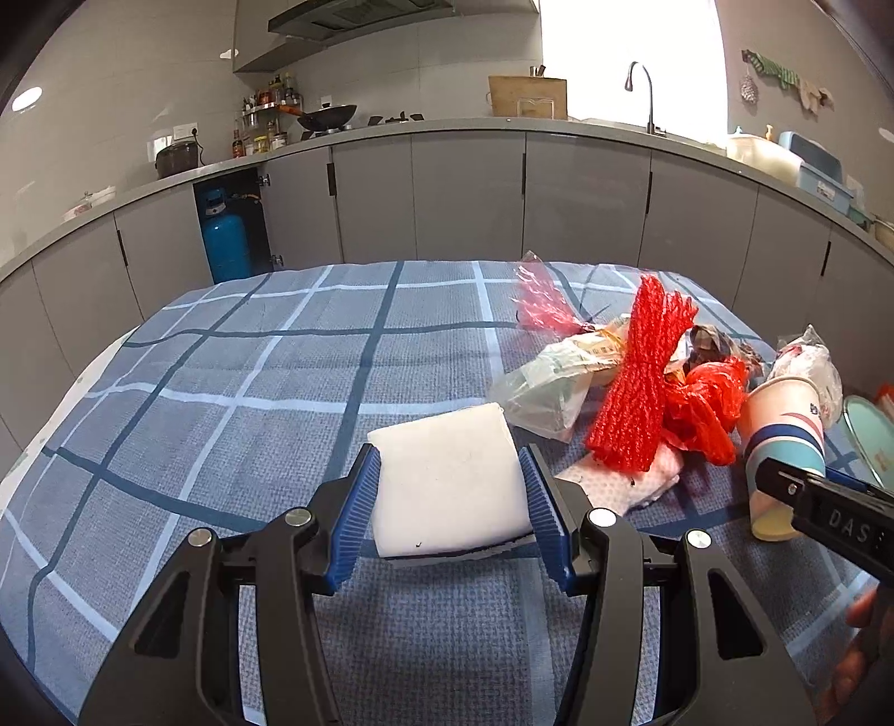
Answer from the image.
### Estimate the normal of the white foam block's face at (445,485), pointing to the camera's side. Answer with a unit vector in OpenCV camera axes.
[-0.12, -0.60, -0.79]

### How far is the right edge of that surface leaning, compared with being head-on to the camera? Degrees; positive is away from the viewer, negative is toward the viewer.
-8

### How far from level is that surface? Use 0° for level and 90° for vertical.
18 deg

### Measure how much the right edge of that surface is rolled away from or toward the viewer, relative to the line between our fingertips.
8 deg toward

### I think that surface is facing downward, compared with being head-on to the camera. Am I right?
no

